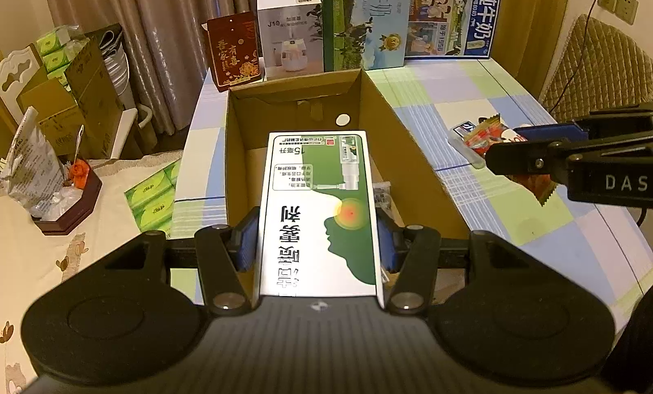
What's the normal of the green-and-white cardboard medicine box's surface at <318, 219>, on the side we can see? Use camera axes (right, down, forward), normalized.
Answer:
[0.00, -0.52, -0.85]
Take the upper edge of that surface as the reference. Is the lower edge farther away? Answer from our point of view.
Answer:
no
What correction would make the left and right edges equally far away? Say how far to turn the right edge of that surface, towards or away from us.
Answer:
turn it away from us by 1°
